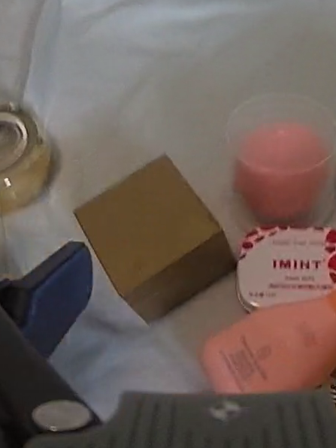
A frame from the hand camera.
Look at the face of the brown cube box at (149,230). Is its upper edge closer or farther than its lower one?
farther
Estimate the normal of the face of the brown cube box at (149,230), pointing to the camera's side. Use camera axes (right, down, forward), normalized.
[-0.25, -0.42, -0.87]
